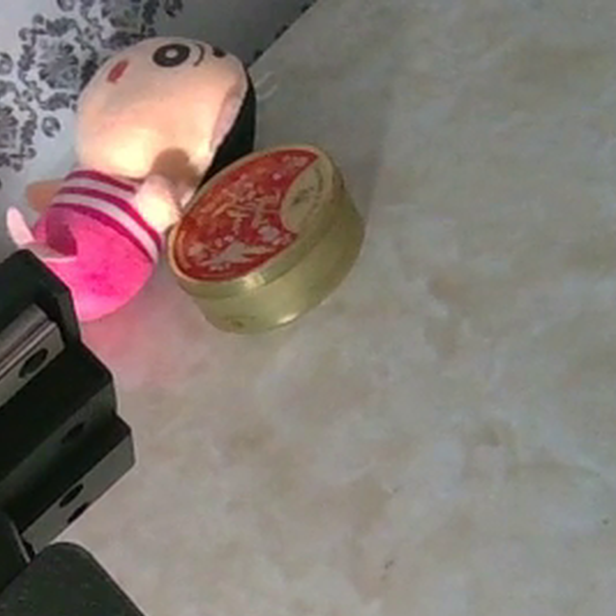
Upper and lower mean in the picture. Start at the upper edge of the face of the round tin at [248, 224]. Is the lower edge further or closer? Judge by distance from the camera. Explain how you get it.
Normal (right, down, forward): x=-0.41, y=-0.65, z=-0.64
Result: Closer.
